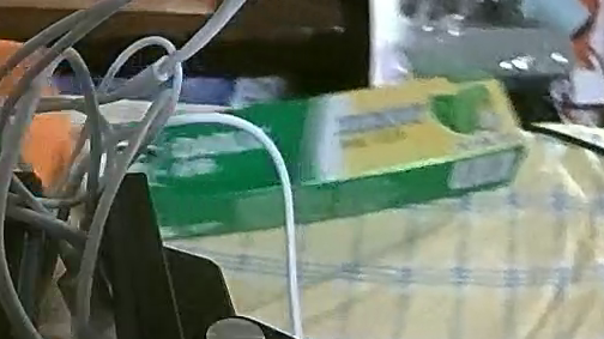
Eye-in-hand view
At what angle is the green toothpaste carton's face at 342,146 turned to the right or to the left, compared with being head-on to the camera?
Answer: to the right by 4 degrees
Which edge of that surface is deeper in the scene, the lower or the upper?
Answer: the upper edge
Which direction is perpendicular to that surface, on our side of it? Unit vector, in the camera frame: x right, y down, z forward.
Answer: (0.02, -0.51, -0.86)
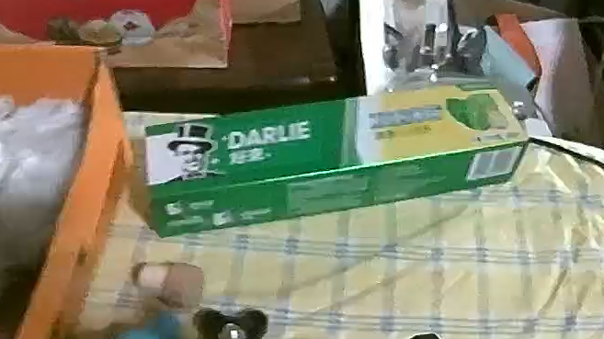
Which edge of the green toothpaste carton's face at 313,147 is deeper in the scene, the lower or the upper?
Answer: the upper edge
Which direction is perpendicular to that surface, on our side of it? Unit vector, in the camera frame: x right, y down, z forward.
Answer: (0.05, -0.61, -0.79)
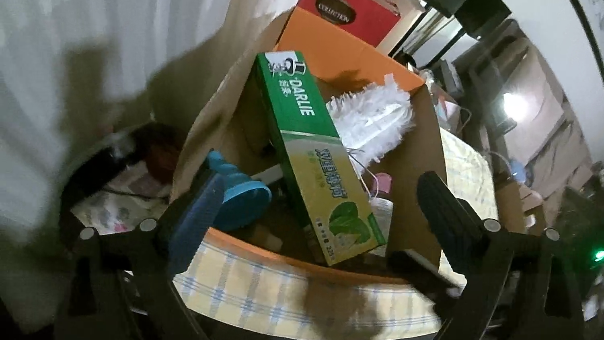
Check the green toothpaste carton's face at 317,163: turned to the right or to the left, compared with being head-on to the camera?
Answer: to the right
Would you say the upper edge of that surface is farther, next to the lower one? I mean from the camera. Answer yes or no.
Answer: yes
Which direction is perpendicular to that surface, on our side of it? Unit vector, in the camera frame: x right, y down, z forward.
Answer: (0.23, -0.40, -0.89)
